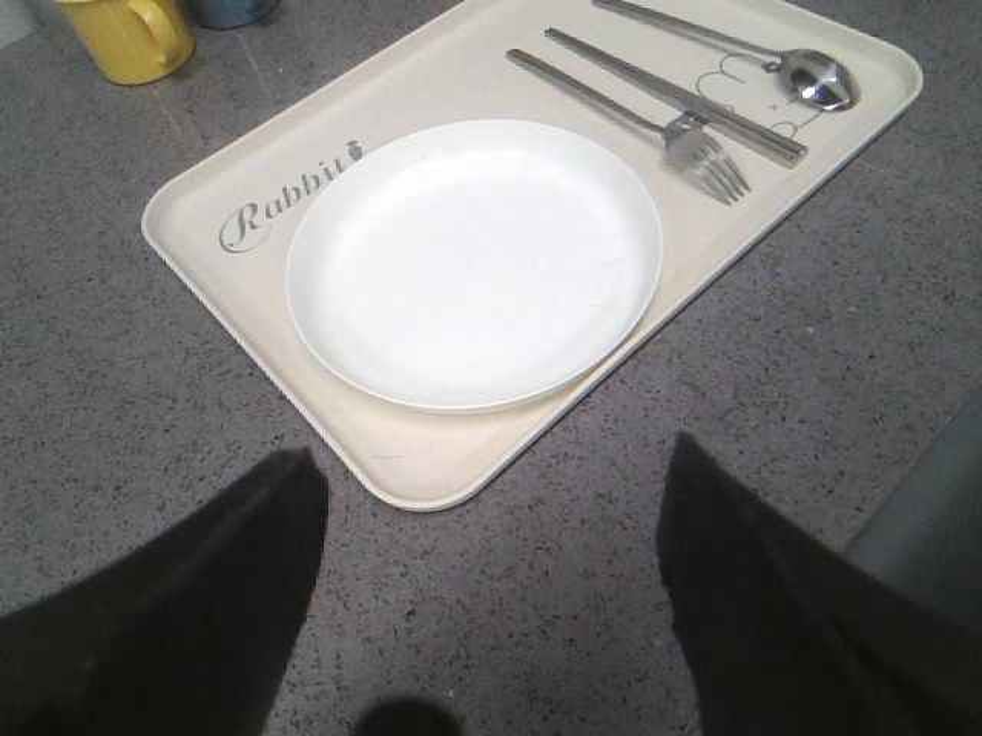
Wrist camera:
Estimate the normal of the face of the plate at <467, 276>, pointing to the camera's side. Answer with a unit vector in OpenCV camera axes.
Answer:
[-0.12, -0.52, -0.84]
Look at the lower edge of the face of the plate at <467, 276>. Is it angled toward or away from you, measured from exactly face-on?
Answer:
toward me
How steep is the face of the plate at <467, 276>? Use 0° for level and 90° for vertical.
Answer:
1°
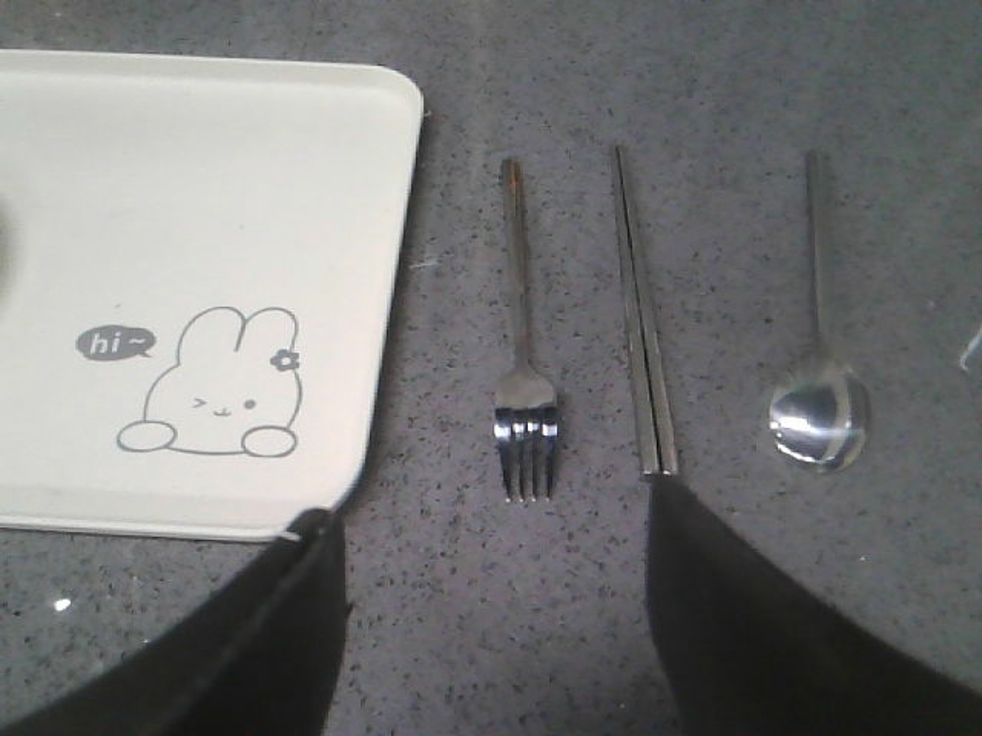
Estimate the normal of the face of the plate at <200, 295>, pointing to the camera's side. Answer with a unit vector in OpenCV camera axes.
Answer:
[0.01, -0.56, -0.83]
